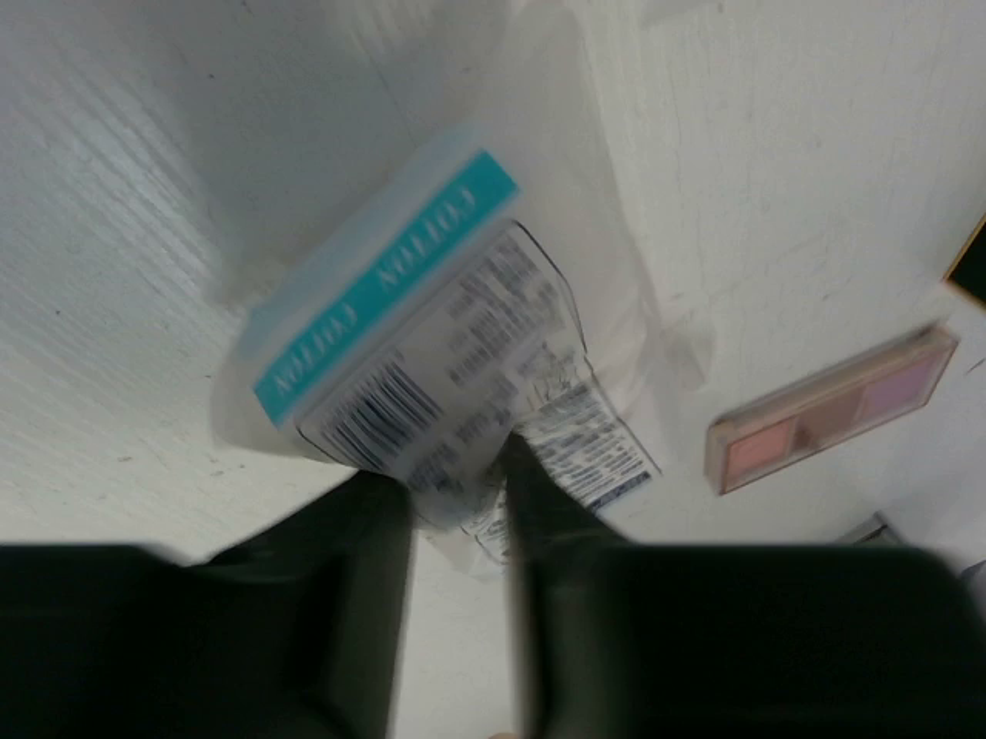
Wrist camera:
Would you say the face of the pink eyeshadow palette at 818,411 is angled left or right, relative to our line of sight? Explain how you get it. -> Normal (right, down, forward): [0.29, 0.65, -0.70]
Result: Right.
